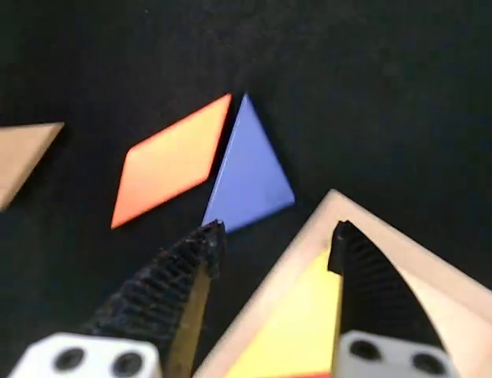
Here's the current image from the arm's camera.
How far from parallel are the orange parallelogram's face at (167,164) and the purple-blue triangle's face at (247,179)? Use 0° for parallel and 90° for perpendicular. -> 1°
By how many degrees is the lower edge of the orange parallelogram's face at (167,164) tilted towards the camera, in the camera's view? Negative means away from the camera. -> -11
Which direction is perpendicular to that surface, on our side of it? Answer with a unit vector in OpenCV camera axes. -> [-0.04, 0.25, -0.97]
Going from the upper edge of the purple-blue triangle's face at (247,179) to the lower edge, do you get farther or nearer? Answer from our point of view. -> farther
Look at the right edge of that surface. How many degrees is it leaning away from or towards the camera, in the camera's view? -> towards by 1°
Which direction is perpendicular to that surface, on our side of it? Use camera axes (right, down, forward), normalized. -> [-0.02, 0.24, -0.97]
